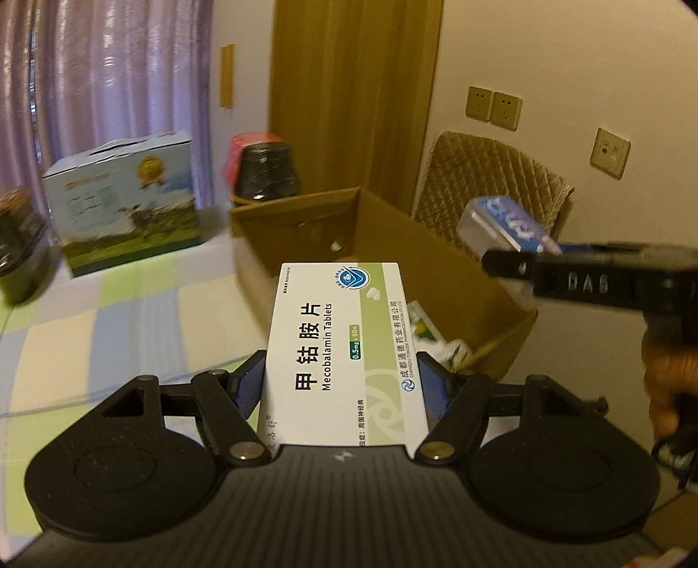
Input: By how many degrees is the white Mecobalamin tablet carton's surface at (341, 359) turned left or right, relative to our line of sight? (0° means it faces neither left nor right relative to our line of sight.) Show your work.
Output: Normal (right, down, forward): (0.02, -0.70, -0.71)
Result: 0°
